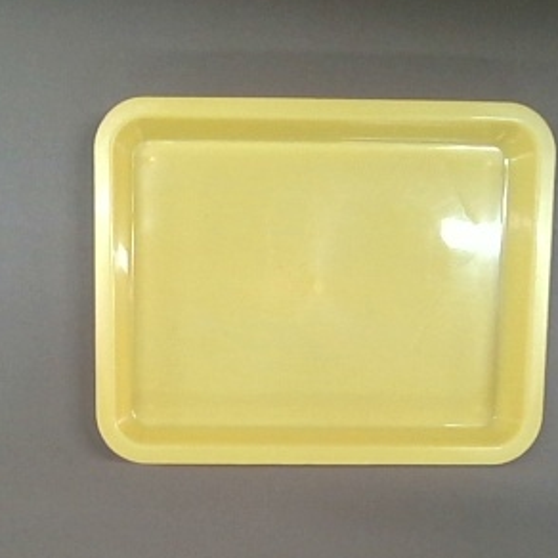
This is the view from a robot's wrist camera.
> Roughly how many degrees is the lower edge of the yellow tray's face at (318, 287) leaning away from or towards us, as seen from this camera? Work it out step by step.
Normal (right, down, forward): [0.10, -0.04, -0.99]
Result: Towards us by 2 degrees.
